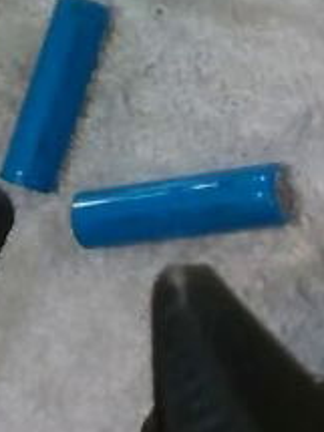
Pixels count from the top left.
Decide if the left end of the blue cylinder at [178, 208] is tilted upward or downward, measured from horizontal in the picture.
downward

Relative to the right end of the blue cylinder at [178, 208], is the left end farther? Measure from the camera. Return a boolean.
true

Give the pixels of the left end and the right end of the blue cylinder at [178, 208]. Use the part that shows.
[72, 225] and [287, 191]

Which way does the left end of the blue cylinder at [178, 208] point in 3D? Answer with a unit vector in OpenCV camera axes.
[-0.91, 0.16, 0.37]

